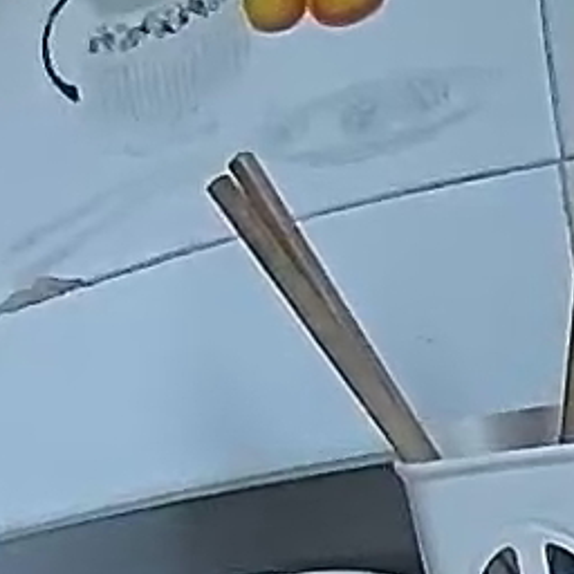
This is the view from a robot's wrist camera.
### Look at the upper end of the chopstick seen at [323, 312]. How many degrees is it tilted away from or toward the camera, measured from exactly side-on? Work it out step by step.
Ends: upper [223, 164]; lower [425, 462]
Axis, lower to upper (right, down, forward): x=-0.56, y=-0.82, z=0.09
Result: away by 4°

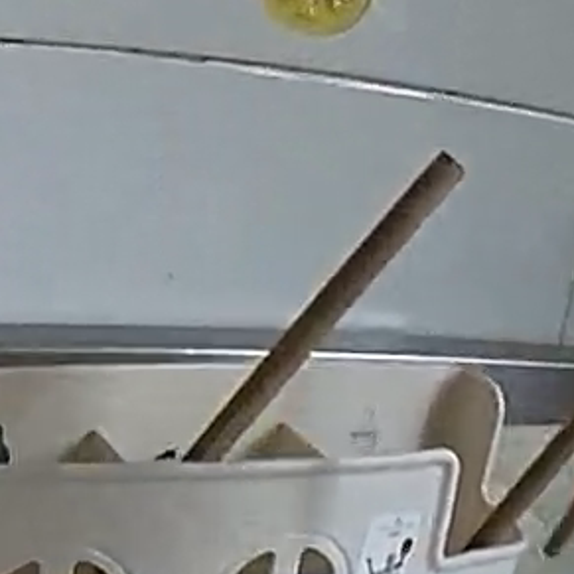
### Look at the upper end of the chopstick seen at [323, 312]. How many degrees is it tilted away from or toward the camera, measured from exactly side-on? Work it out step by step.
Ends: upper [454, 159]; lower [193, 467]
Axis, lower to upper (right, down, forward): x=0.63, y=-0.76, z=-0.14
Result: toward by 8°

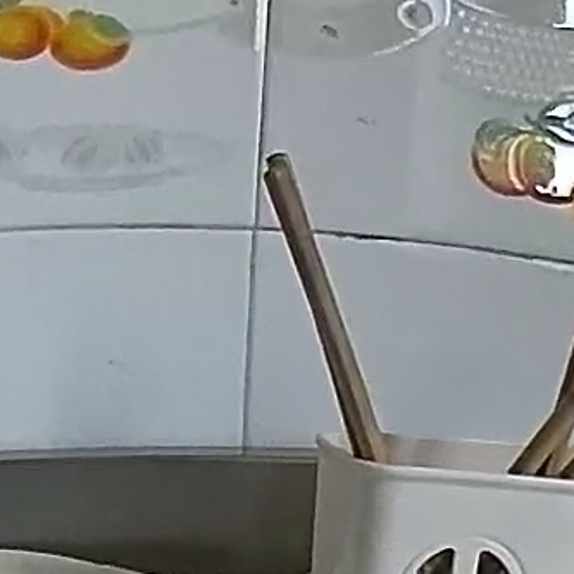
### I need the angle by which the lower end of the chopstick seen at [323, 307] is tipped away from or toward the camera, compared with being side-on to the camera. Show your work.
Ends: lower [373, 462]; upper [271, 154]
Axis, upper to lower (right, down, forward): x=0.30, y=0.95, z=0.06
Result: away by 5°

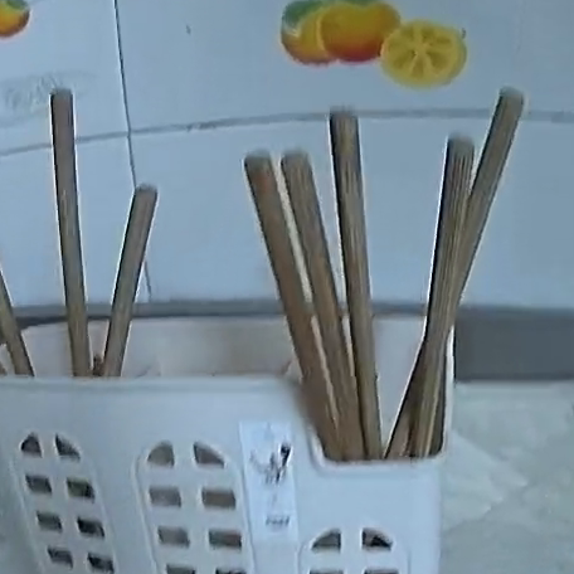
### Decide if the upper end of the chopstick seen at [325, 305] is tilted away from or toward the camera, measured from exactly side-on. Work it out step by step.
Ends: upper [294, 151]; lower [355, 460]
Axis, lower to upper (right, down, forward): x=-0.17, y=-0.71, z=-0.68
Result: toward

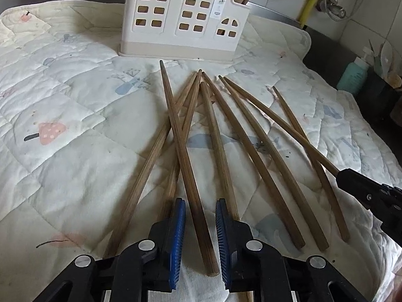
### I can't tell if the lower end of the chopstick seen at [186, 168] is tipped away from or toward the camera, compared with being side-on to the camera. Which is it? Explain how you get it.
Ends: lower [214, 275]; upper [161, 60]
Axis, upper to lower (right, down, forward): x=0.24, y=0.73, z=-0.64
Result: toward

